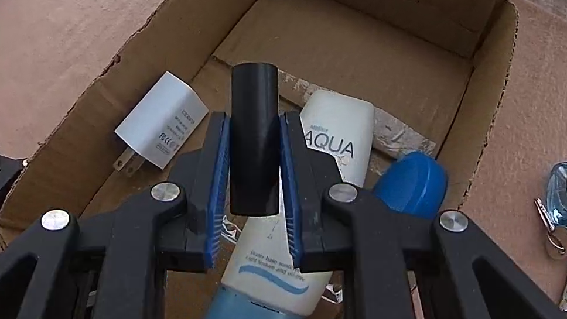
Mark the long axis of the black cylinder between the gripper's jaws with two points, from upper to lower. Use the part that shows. 253,62 and 254,217
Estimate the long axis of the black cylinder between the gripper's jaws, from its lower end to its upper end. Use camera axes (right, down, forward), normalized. (-0.02, -1.00, -0.05)
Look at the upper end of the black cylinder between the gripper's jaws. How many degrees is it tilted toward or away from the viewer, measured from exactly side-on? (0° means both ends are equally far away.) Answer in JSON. {"direction": "none", "degrees": 0}
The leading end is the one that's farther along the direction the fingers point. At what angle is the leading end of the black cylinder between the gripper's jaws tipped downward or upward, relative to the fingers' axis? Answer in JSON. {"direction": "up", "degrees": 57}
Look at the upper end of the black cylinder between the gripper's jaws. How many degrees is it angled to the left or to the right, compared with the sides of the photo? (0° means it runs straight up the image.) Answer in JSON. {"direction": "left", "degrees": 1}
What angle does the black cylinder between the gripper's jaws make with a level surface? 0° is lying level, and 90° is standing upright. 17 deg.
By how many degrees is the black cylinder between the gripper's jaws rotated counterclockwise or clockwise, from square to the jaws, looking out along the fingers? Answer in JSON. {"direction": "CCW", "degrees": 1}
